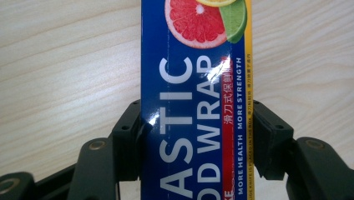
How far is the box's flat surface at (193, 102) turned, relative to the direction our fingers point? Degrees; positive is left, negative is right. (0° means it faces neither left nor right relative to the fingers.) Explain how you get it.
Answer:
Normal (right, down, forward): x=0.02, y=-0.07, z=-1.00
Fingers: x=0.00, y=-0.30, z=0.95
Result: -1
